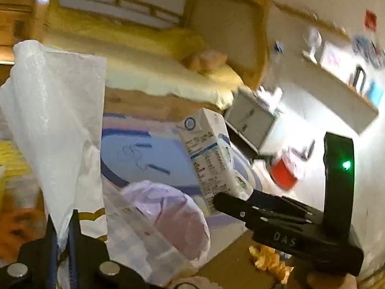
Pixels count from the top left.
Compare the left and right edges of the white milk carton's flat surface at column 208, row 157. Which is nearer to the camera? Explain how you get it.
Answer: Normal (right, down, forward): (-0.37, -0.03, -0.93)
Result: right
